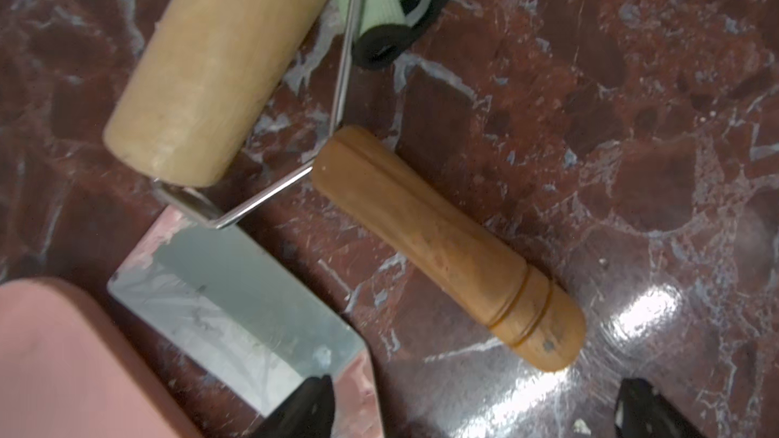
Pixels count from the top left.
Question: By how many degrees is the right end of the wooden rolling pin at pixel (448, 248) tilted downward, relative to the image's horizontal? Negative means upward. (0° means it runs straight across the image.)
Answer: 40

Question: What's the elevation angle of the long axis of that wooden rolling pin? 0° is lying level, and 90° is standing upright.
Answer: 0°

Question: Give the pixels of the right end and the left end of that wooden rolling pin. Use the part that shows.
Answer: (577, 354) and (324, 145)

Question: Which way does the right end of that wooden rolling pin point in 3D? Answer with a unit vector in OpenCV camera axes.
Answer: x=0.77, y=0.62, z=-0.15

